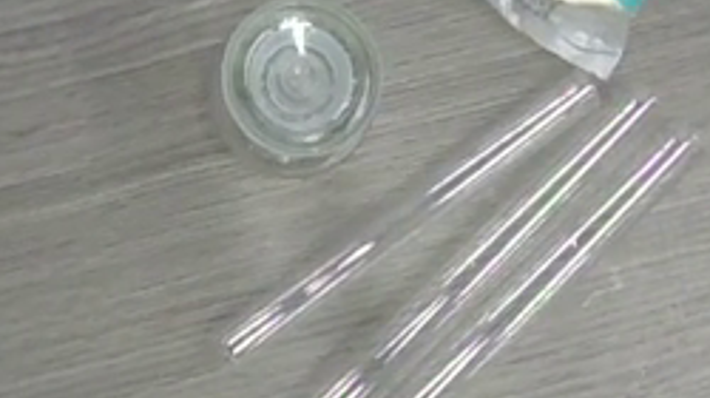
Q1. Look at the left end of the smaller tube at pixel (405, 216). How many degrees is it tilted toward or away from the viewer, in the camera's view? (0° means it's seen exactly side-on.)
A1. 7° toward

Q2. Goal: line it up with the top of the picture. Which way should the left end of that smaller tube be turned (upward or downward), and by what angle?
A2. Turn it 36° up

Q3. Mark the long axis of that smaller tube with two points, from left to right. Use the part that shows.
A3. (225, 350) and (593, 78)

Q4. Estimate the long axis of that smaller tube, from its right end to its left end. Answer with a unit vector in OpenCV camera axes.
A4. [-0.80, 0.59, -0.09]

